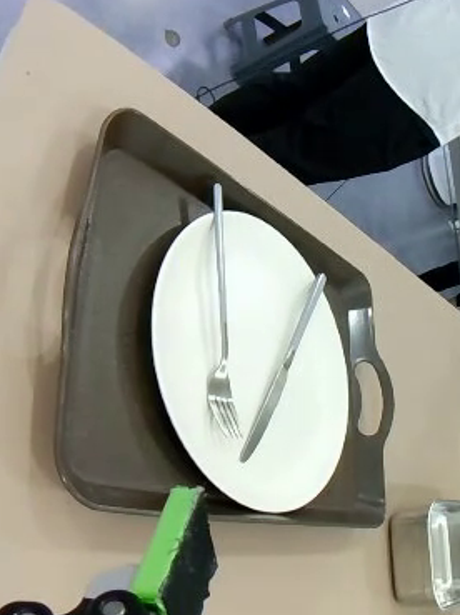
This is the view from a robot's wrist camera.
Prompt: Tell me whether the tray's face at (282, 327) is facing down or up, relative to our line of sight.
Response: up

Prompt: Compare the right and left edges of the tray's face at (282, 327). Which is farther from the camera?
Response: right

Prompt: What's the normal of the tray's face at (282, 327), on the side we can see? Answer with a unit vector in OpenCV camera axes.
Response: [0.69, -0.26, -0.68]

